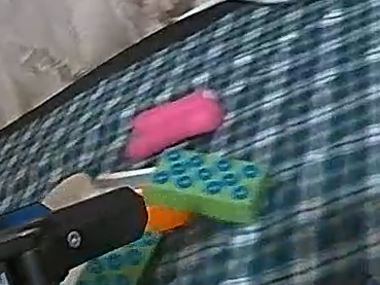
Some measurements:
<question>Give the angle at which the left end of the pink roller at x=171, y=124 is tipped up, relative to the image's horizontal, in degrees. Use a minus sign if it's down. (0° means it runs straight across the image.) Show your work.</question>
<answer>Ends: left x=122, y=148; right x=221, y=102
Result: -25</answer>
